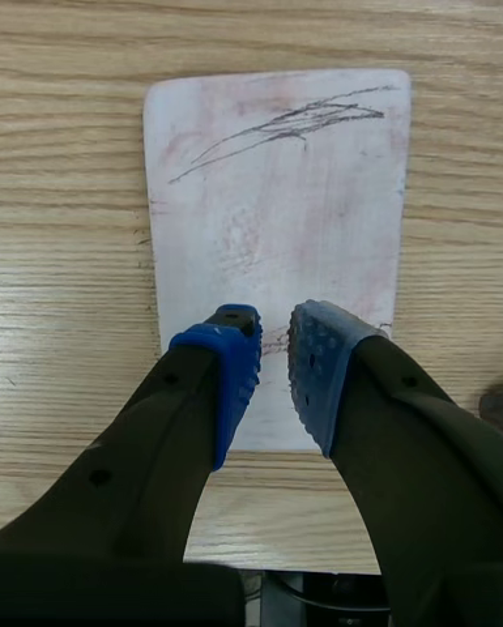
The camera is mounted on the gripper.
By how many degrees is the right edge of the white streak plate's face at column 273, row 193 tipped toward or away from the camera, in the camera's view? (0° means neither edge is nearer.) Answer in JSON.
{"direction": "away", "degrees": 2}

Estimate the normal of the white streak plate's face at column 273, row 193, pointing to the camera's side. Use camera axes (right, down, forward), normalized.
(0.00, 0.36, -0.93)

